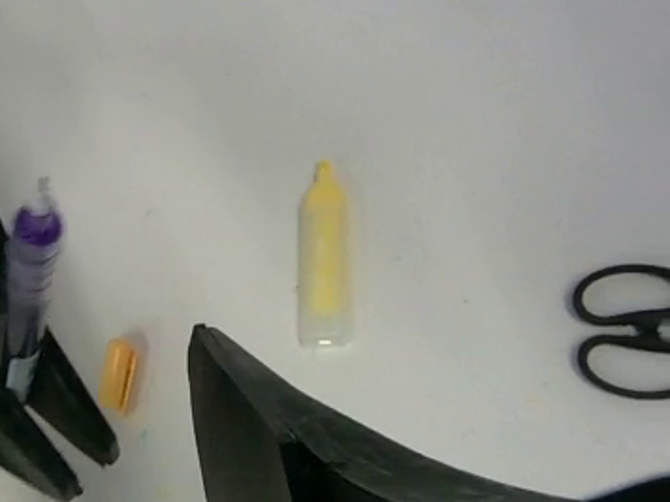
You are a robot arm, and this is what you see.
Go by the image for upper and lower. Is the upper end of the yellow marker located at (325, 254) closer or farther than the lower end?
farther
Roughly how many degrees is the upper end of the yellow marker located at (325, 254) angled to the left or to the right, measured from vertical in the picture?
0°
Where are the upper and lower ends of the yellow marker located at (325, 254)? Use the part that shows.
(325, 162) and (325, 345)
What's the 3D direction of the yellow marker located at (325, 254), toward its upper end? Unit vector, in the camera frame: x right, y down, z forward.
(0.00, -0.95, 0.31)
